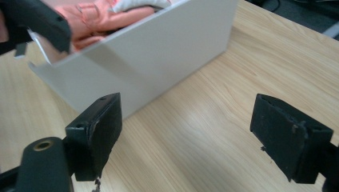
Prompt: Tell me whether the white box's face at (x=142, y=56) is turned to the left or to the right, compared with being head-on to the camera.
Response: to the right

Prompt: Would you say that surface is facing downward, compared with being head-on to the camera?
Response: yep

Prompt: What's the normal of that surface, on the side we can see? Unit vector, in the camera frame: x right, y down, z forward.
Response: [0.62, 0.63, -0.47]

